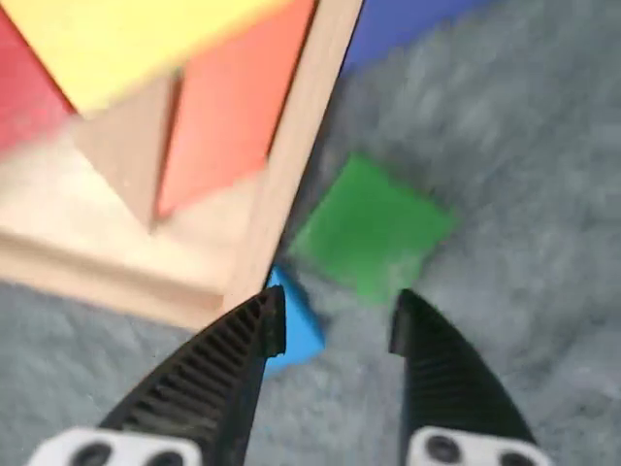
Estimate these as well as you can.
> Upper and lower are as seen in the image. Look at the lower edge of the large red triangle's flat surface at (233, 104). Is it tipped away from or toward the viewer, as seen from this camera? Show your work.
Normal (right, down, forward): (0.00, 0.42, -0.91)
Result: away from the viewer
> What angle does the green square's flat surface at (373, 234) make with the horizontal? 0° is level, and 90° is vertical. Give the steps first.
Normal (right, down, forward): (-0.05, 0.48, -0.87)
Up: (-0.03, 0.41, -0.91)
Result: 5 degrees
